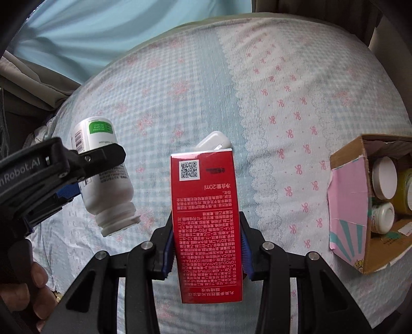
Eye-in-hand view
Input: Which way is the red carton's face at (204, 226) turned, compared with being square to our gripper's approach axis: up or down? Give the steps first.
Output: Normal (right, down, forward): (-0.07, -0.20, -0.98)
Fingers: (0.00, -0.20, 0.98)
Result: Up.
